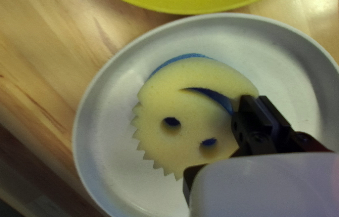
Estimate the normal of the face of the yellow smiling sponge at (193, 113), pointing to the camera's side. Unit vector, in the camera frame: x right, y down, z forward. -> (-0.03, 0.45, -0.89)
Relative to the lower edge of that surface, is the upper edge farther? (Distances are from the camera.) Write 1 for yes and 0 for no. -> 0
